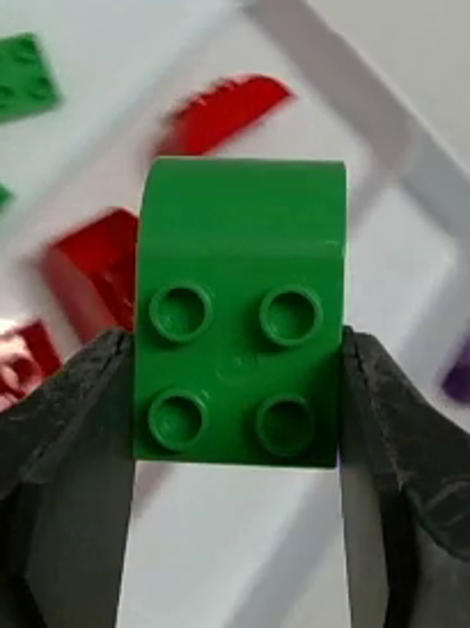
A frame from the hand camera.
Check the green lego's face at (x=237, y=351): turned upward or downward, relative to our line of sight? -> Down.
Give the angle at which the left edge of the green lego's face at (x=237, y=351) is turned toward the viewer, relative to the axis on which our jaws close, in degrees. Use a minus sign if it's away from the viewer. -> -1
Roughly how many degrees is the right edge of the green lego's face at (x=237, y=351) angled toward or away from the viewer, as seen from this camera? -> 3° toward.
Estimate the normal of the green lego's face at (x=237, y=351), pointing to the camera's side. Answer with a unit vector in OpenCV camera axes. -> [-0.06, 0.10, -0.99]
